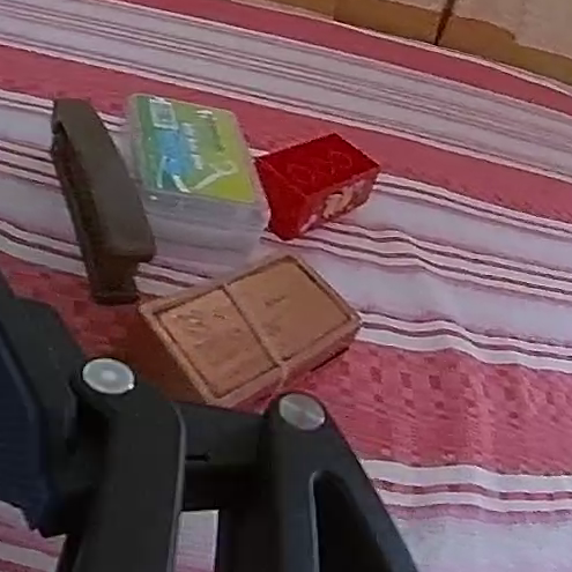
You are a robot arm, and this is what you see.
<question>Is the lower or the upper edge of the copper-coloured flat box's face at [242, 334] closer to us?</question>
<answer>The lower edge.</answer>
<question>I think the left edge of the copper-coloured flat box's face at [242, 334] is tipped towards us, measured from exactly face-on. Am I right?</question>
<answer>Yep.</answer>
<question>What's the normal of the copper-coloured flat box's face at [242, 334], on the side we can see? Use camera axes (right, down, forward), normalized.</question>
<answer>[0.40, -0.69, -0.60]</answer>
